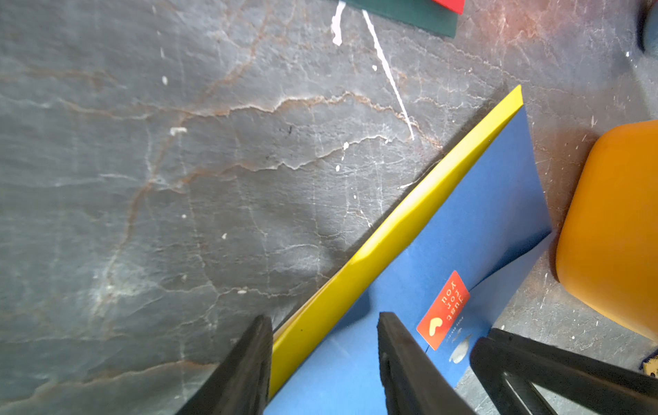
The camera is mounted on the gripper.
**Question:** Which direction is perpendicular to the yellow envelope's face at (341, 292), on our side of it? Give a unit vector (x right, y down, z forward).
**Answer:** [0.43, 0.14, -0.89]

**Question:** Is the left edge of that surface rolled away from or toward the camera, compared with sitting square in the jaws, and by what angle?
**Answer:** Toward the camera by 25 degrees

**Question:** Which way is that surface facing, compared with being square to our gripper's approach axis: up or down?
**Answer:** Up

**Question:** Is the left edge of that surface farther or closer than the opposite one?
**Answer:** Closer

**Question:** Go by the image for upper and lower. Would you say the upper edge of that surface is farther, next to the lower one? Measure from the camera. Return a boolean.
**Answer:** False

